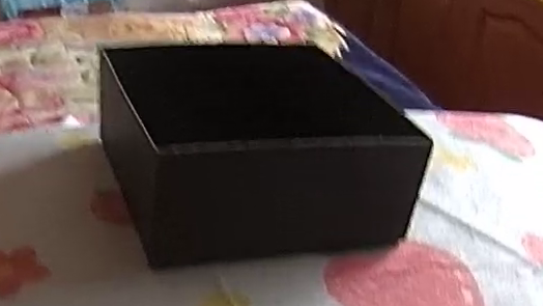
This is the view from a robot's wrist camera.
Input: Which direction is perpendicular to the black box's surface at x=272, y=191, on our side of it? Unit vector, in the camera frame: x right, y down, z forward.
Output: [0.37, 0.47, -0.80]
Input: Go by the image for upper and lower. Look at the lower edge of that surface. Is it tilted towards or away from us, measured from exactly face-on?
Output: Away
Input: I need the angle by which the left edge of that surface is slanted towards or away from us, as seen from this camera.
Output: 26 deg towards
